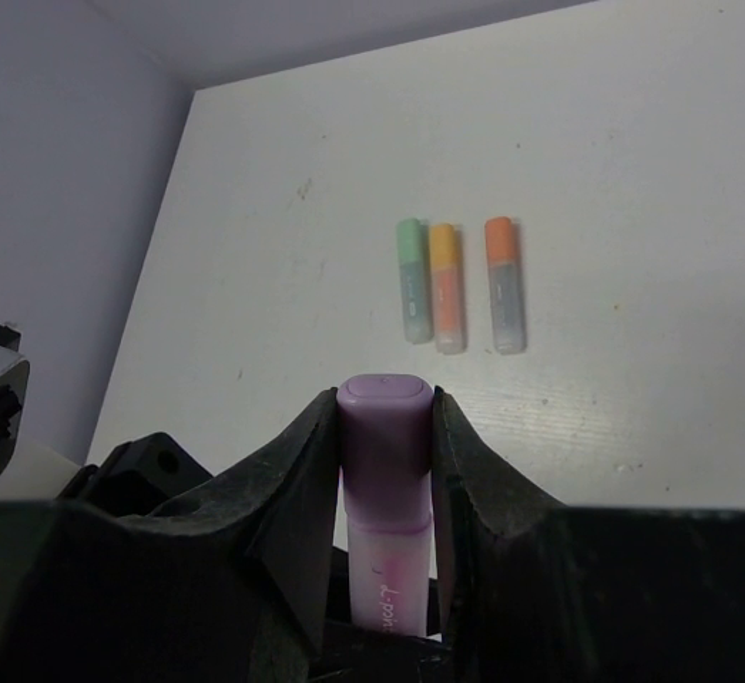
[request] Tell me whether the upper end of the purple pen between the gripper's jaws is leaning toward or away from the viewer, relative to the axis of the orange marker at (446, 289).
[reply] Toward the viewer
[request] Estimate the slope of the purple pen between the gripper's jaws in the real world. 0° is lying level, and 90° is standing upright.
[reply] 38°
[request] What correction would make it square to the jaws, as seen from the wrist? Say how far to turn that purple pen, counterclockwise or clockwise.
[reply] Turn it counterclockwise by 1°
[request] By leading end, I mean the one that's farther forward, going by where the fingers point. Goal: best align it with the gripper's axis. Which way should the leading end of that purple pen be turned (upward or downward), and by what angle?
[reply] Turn it downward by 68°
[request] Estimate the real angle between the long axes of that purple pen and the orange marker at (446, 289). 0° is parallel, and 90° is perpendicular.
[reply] 41°
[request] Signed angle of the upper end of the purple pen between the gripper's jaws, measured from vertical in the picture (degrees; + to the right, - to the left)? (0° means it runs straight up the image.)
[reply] 0
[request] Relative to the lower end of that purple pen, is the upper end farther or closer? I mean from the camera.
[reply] Closer
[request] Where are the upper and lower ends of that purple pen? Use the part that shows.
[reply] (388, 374) and (389, 636)
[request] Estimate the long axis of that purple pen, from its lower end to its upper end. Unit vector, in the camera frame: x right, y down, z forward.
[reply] x=-0.02, y=-0.88, z=-0.47
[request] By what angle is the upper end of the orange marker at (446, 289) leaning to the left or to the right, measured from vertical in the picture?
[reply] To the left by 4°
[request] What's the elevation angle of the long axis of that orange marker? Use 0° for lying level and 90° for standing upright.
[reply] 5°
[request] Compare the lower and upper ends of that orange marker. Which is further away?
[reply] The upper end
